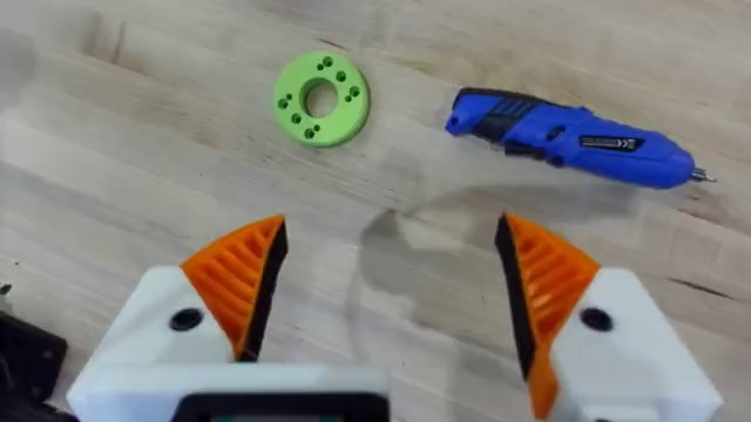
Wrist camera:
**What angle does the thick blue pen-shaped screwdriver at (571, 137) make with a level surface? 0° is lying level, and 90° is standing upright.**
7 deg

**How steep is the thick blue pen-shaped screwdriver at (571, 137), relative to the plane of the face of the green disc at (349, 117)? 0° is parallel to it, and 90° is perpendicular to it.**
7 deg

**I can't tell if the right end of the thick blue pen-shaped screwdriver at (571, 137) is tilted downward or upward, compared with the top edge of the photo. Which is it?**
down

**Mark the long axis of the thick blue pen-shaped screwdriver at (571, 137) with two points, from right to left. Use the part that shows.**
(714, 182) and (453, 101)

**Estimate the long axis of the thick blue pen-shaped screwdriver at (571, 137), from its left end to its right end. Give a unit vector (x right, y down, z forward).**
x=0.91, y=0.35, z=-0.23

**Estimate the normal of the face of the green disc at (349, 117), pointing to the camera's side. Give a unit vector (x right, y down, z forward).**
x=-0.13, y=0.02, z=-0.99

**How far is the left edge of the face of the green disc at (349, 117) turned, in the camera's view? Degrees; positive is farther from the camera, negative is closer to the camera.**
11

